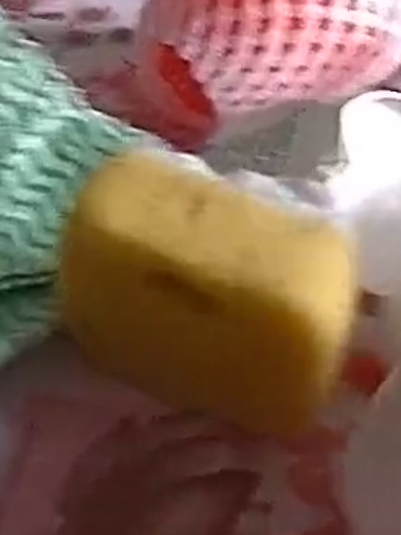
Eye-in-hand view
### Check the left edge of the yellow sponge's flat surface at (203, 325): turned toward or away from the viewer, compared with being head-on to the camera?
Away.

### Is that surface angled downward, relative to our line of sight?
Yes.

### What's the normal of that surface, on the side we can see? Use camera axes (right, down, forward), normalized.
(-0.45, 0.62, -0.64)

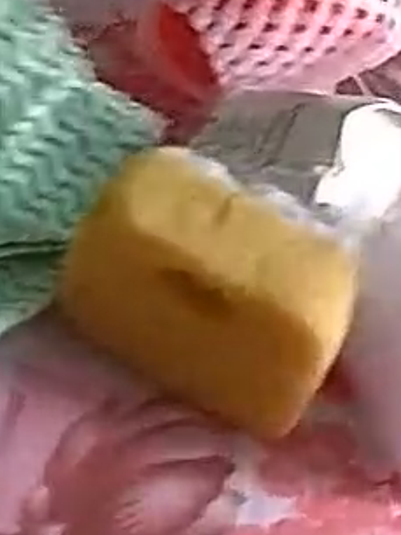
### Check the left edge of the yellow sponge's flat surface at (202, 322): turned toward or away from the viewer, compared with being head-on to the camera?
Away.

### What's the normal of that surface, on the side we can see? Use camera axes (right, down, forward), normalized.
(-0.45, 0.62, -0.64)

